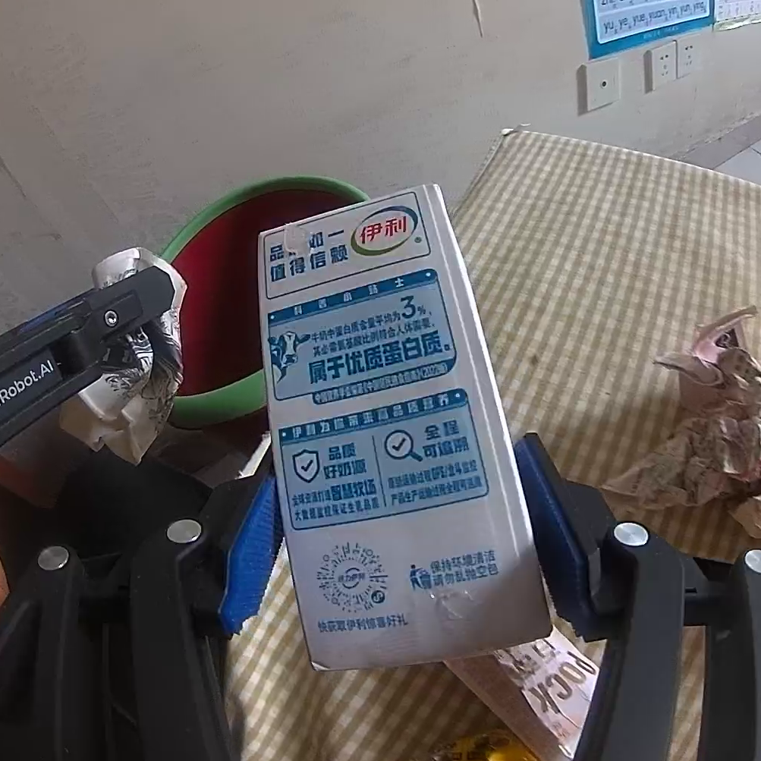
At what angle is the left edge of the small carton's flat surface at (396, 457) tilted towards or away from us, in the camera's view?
Away by 12°

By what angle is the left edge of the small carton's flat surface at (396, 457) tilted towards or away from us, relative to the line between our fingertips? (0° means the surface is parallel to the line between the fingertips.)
Away by 11°

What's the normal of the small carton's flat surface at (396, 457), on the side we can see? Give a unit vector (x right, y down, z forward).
x=-0.23, y=-0.27, z=-0.93

